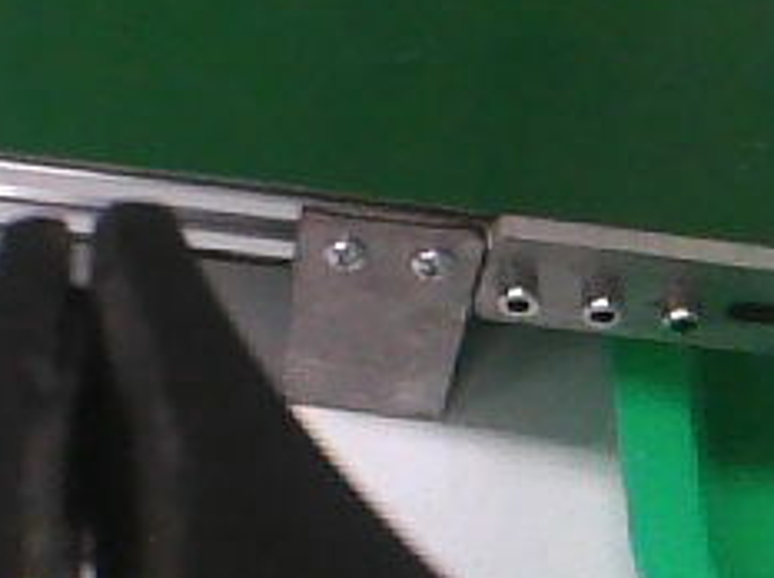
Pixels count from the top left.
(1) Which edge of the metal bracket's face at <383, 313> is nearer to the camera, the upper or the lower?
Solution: Upper.
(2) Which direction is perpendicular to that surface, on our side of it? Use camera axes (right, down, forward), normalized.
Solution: [-0.03, 0.85, -0.53]
